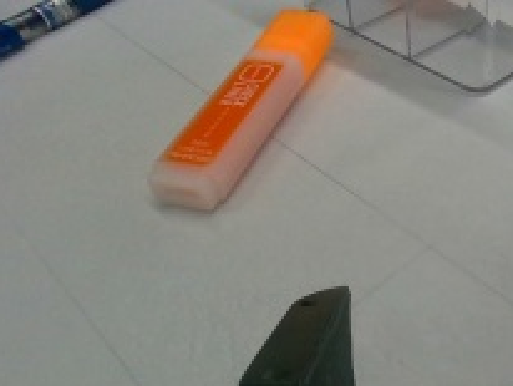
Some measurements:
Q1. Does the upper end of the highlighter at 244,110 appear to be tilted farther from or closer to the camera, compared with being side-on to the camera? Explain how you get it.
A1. Ends: upper 317,9; lower 173,208
Axis, lower to upper (right, down, forward): x=0.42, y=-0.69, z=0.59
Result: Farther.

